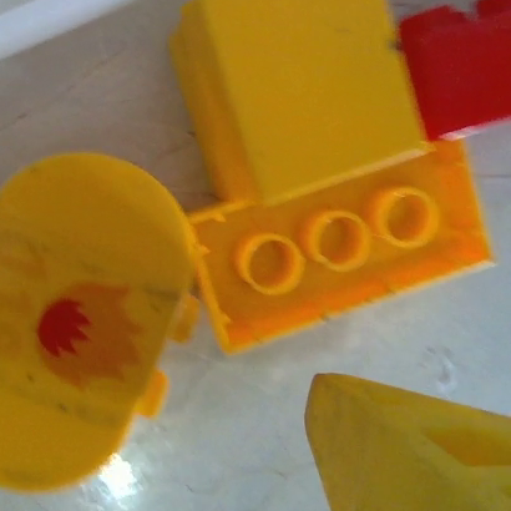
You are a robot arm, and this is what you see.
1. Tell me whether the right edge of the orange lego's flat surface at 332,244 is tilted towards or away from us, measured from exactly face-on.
away
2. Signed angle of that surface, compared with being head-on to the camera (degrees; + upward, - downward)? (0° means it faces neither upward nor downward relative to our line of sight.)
-9
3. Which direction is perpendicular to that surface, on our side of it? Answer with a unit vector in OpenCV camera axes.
x=0.33, y=0.16, z=-0.93
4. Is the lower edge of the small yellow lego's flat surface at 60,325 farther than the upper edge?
yes
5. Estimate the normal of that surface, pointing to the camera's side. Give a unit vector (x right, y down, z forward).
x=0.33, y=0.16, z=-0.93
